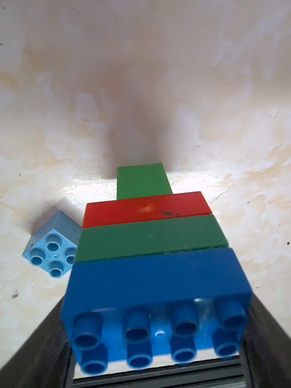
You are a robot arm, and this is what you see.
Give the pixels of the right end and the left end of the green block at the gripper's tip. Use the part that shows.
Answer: (x=225, y=229) and (x=74, y=247)
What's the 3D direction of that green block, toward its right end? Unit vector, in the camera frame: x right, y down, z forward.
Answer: [0.99, -0.08, 0.07]
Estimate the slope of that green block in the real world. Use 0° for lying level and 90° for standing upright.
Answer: 1 degree
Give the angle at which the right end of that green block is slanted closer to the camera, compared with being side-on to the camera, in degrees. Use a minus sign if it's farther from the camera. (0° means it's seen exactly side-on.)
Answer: -5
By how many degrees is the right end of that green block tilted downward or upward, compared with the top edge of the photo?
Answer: Up by 6 degrees
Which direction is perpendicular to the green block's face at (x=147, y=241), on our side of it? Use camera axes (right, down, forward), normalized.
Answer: [-0.04, -0.85, -0.52]
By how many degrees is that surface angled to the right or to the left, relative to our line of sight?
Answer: Left by 3 degrees
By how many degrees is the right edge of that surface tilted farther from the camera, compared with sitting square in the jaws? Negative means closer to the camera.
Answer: -1
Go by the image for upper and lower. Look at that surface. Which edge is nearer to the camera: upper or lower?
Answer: Lower
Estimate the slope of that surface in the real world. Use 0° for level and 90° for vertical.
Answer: 90 degrees
